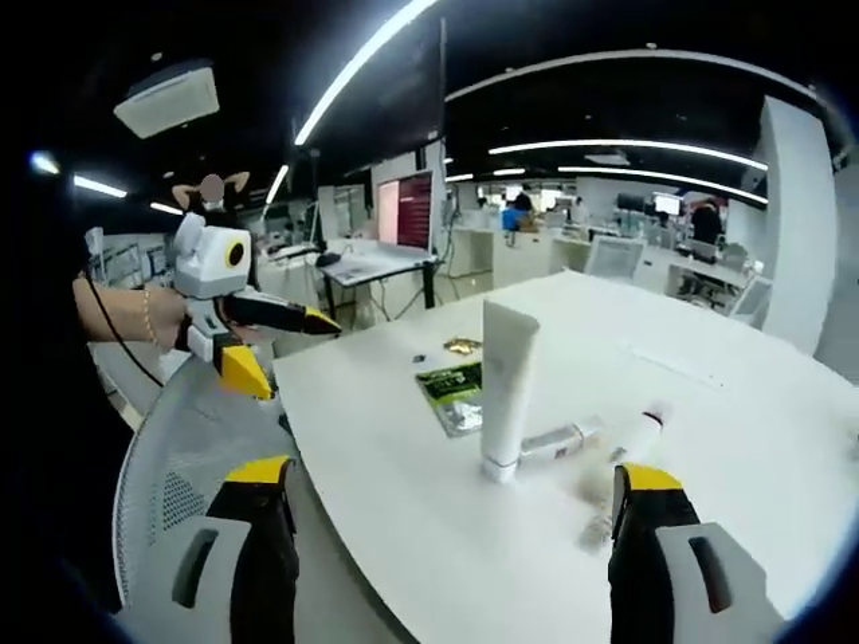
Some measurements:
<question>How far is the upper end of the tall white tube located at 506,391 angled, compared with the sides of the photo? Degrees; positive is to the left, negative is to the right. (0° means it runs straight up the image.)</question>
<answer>-4</answer>
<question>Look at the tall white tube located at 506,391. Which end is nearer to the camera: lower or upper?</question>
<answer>Upper.</answer>
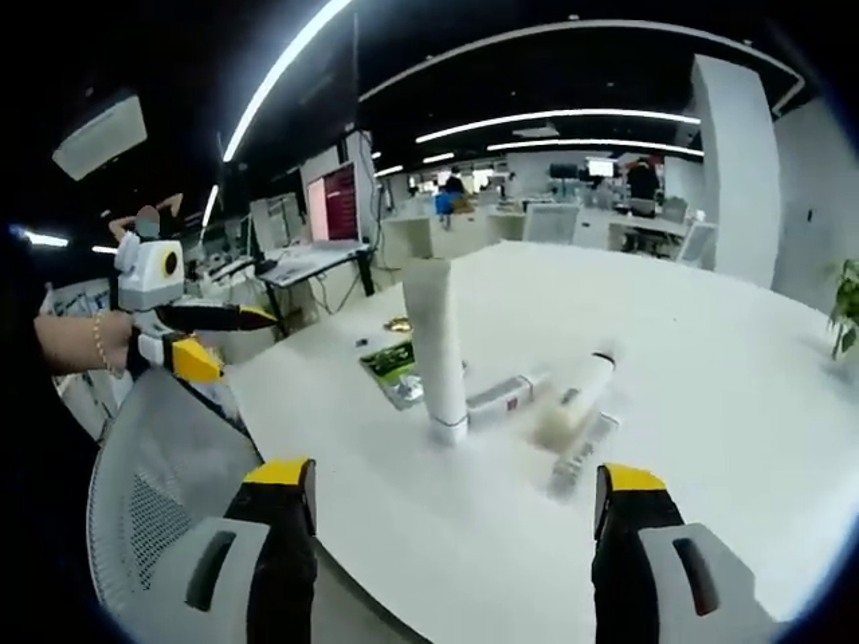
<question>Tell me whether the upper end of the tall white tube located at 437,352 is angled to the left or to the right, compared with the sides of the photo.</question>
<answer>Left.</answer>
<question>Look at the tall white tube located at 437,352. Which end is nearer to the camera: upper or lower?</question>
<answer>Upper.</answer>
